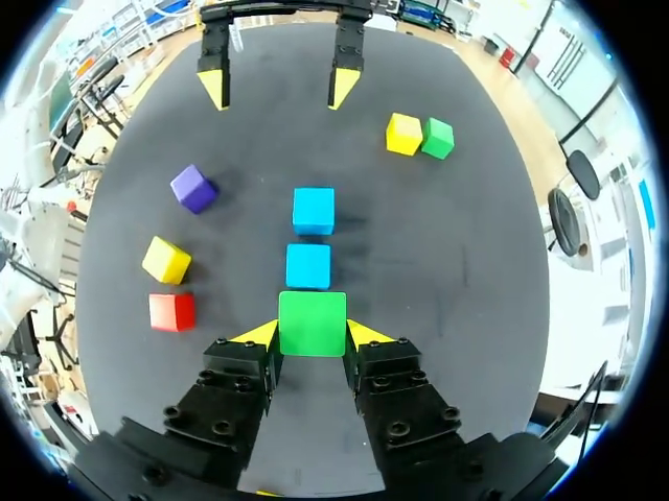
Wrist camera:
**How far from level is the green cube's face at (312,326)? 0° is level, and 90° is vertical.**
2 degrees

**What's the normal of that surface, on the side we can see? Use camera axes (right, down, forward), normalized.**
x=0.06, y=-0.24, z=-0.97

